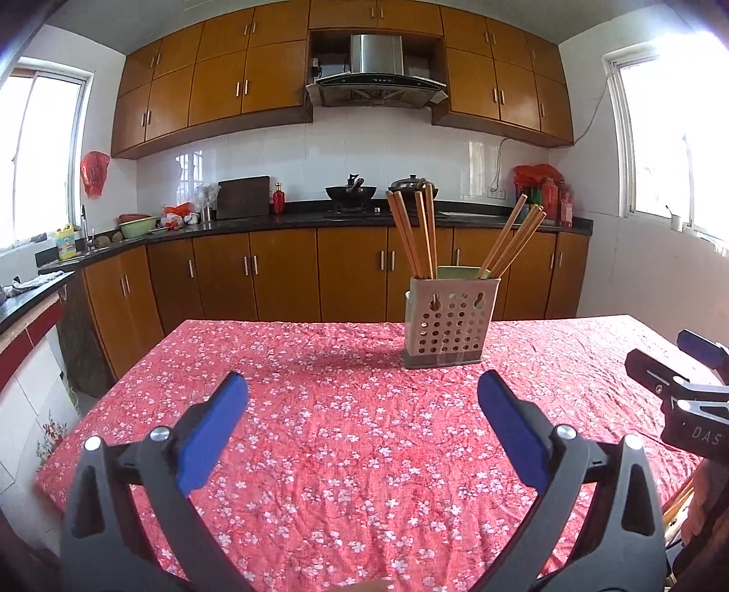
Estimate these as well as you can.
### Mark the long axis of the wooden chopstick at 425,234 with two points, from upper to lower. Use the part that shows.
418,191 and 430,278

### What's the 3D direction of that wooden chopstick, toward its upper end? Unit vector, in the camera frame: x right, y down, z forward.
x=-0.23, y=-0.71, z=-0.67

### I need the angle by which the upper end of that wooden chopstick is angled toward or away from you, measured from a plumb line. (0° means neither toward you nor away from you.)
25 degrees toward

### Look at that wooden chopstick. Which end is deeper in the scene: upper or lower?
Lower

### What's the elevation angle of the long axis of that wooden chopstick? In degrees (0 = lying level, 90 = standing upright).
63 degrees

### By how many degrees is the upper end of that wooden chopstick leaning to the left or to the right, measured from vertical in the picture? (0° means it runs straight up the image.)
8 degrees left

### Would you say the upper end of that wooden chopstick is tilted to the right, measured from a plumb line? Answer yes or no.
No

